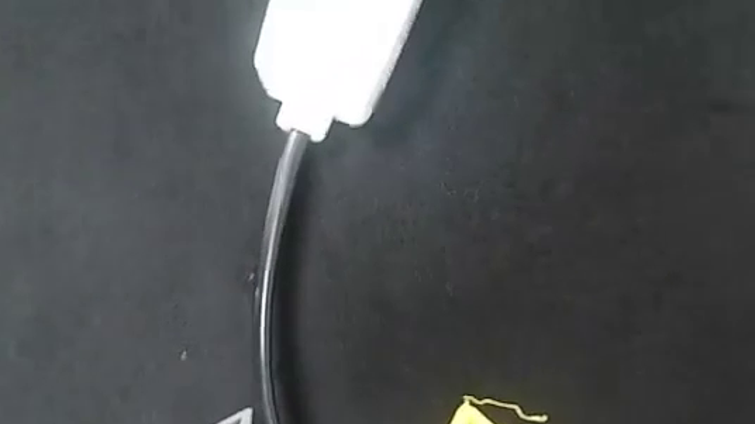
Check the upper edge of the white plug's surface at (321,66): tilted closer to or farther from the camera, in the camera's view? farther
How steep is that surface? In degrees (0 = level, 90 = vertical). 5°
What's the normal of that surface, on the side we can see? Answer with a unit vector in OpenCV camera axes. (0.02, -0.15, -0.99)
